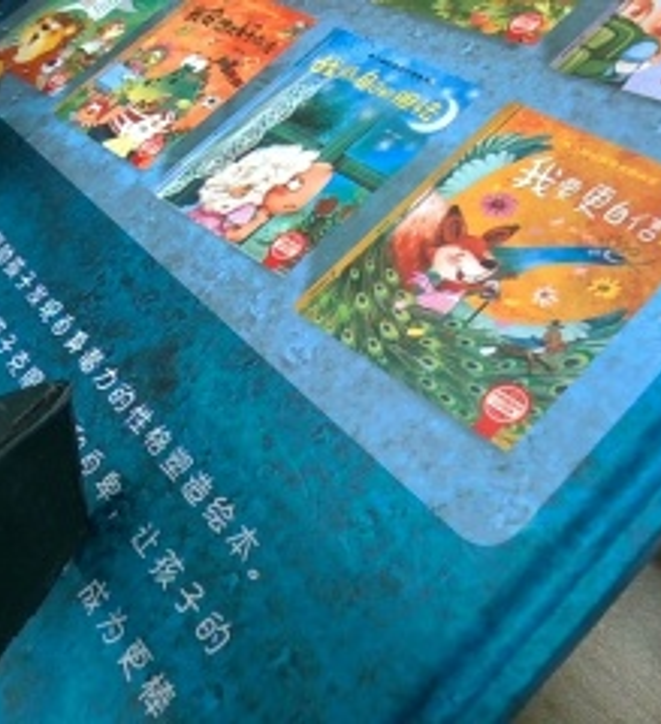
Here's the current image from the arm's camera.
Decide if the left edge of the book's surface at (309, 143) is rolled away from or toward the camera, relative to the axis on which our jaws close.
Away.

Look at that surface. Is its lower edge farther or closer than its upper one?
Closer.

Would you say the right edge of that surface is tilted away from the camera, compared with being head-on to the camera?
No.

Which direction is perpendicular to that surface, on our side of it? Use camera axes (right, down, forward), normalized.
x=-0.28, y=-0.47, z=-0.83

